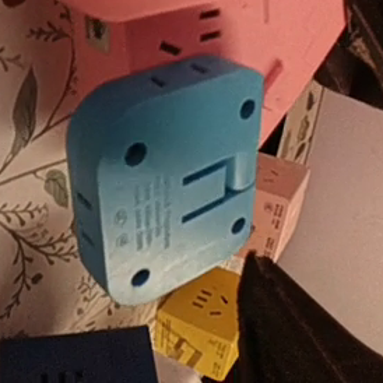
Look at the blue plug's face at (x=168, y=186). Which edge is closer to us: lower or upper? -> Upper.
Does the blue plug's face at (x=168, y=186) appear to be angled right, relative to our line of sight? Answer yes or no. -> Yes.
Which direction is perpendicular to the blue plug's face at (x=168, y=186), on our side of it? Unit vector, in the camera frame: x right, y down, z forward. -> x=0.61, y=0.47, z=-0.64
